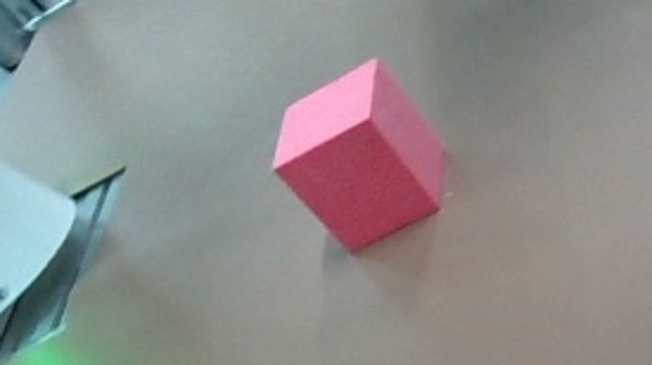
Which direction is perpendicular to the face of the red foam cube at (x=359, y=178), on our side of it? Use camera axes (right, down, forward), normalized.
(-0.15, 0.55, -0.82)
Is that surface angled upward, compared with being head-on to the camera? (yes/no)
no
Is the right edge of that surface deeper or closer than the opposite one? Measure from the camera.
closer
